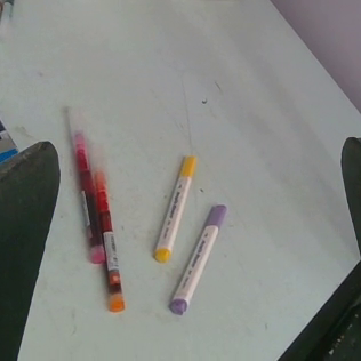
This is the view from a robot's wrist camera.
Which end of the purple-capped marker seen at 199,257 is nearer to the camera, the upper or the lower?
Lower
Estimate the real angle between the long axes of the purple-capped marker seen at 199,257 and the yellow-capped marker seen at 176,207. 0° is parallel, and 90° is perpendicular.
9 degrees
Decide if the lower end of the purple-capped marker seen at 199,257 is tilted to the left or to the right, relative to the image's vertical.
Left
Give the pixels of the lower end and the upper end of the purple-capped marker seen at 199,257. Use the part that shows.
176,314 and 221,204
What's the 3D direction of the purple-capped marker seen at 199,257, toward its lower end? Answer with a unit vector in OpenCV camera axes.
[-0.33, 0.59, -0.74]
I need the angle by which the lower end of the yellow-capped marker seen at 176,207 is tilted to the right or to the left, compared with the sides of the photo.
Left by 17 degrees
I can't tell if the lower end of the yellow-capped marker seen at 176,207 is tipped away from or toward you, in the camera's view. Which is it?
Toward
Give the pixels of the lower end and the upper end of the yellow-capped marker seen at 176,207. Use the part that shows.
159,262 and 192,155
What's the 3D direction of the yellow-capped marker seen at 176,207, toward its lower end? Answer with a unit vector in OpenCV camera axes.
[-0.21, 0.68, -0.70]
